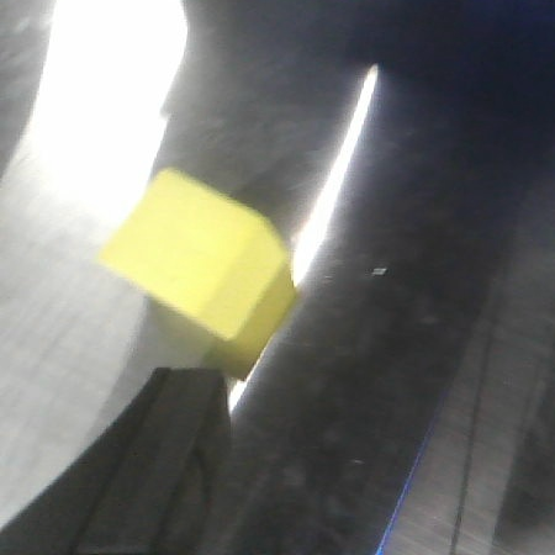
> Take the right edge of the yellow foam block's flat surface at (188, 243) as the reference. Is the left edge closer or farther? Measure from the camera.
Farther.
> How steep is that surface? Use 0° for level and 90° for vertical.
1°.
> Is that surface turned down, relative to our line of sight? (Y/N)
N
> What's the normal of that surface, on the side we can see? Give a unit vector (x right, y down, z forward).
x=-0.17, y=-0.34, z=-0.92
